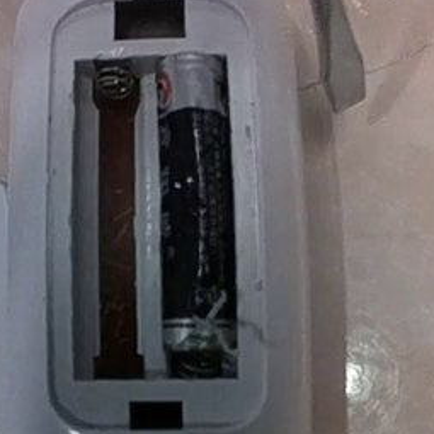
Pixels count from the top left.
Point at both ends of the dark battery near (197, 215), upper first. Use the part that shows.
(191, 53) and (200, 378)

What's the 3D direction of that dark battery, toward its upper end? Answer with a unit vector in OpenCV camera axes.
[-0.03, -0.98, 0.22]

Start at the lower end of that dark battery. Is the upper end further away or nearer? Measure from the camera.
Further away

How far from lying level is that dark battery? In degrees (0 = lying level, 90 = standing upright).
2 degrees

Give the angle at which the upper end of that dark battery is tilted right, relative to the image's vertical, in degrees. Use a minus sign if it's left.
-2

